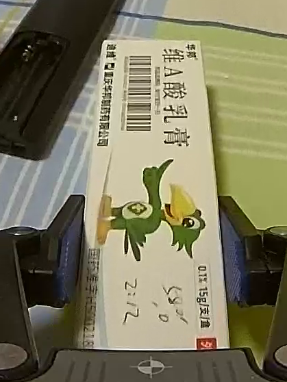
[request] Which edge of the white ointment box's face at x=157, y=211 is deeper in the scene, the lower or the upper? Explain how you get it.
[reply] Normal (right, down, forward): [-0.03, -0.57, -0.82]
Result: upper
